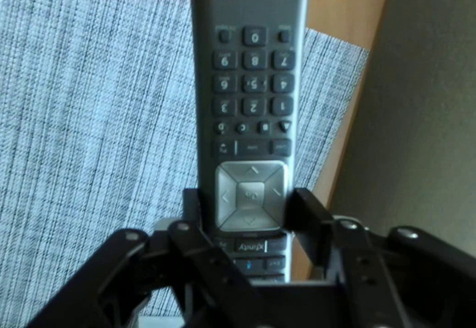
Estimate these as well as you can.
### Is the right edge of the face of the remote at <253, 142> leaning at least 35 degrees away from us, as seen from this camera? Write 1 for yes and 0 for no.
0

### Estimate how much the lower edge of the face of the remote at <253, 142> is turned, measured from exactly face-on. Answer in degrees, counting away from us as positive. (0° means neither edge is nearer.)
7

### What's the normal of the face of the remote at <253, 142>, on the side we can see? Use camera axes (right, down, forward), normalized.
[0.20, 0.19, -0.96]

